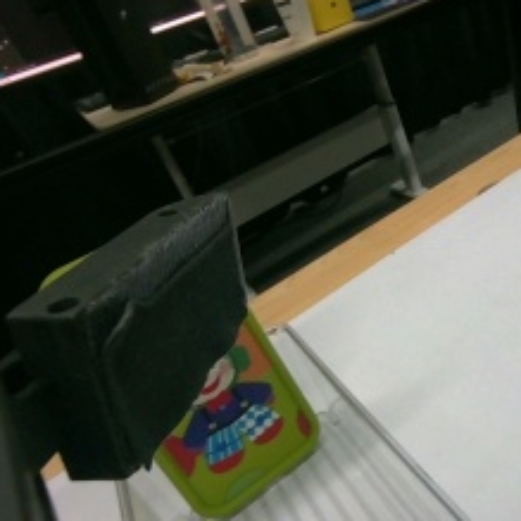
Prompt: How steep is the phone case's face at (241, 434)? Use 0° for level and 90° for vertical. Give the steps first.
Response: Normal (right, down, forward): [0.21, 0.12, -0.97]
Up: [-0.41, -0.80, -0.43]
Result: 76°

